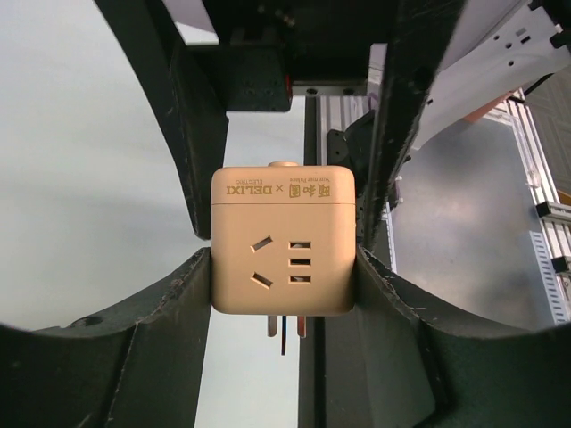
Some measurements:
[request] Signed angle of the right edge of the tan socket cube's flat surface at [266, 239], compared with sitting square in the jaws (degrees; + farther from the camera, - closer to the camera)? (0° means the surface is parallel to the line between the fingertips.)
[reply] -3
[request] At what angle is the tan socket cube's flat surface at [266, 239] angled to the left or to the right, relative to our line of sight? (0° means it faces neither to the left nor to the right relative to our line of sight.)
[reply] 7 degrees left
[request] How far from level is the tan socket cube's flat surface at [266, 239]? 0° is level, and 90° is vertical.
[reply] 30 degrees
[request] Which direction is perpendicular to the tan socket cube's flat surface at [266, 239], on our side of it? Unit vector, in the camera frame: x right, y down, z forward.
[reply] x=-0.07, y=-0.06, z=-1.00
